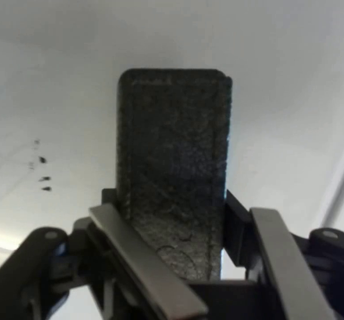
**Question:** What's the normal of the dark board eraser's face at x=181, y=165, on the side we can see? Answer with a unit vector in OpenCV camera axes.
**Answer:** [0.19, 0.15, -0.97]

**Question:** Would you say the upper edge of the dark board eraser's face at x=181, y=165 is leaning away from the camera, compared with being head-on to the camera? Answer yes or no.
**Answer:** no

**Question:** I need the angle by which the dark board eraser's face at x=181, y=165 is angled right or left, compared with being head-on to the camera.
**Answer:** right by 13 deg

